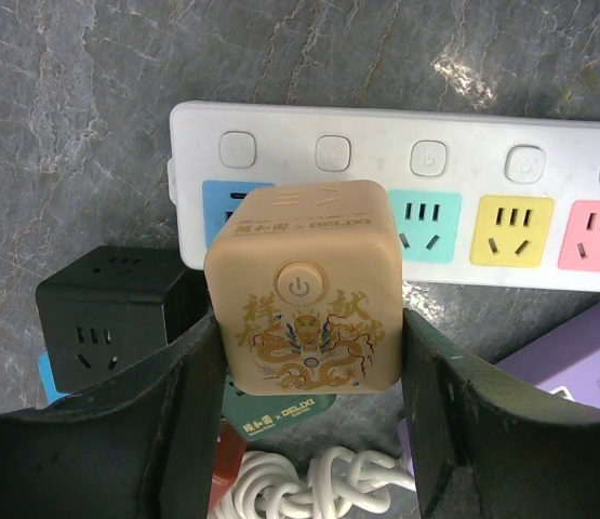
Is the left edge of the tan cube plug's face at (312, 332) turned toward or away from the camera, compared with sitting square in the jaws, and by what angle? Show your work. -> Normal (right, down, forward): [-0.12, 0.41, -0.91]
Line between the fingertips: [1.00, -0.01, -0.05]
Result: away by 4°
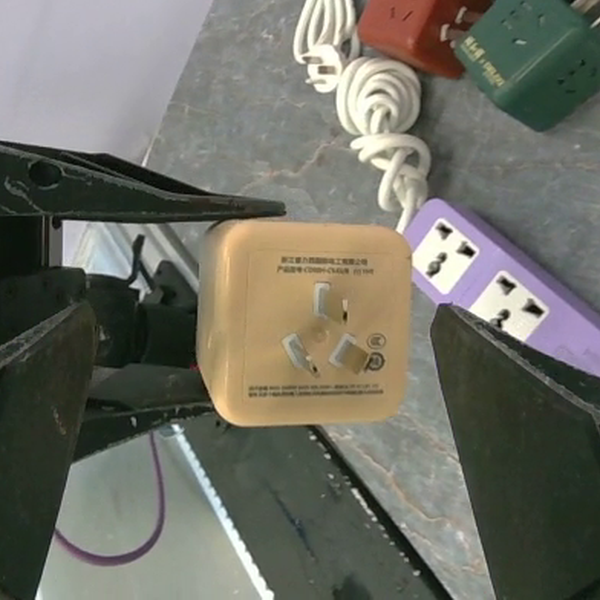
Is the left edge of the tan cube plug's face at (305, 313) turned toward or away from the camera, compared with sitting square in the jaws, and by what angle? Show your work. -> Normal (right, down, forward): [0.22, 0.14, -0.97]
Line between the fingertips: [1.00, -0.01, 0.05]
Result: toward by 10°
